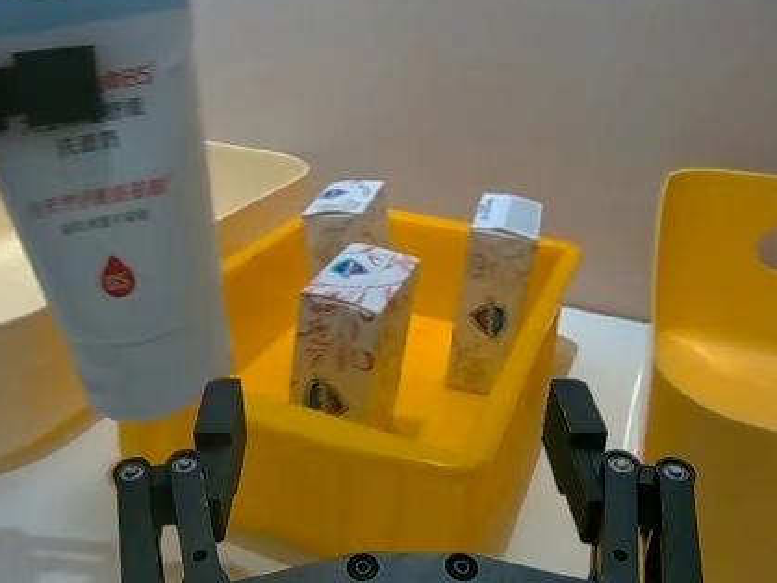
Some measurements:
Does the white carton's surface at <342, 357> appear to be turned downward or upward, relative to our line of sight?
Down.

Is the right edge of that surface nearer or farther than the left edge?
Nearer.

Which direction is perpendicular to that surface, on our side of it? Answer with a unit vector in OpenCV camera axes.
[-0.30, 0.39, -0.87]

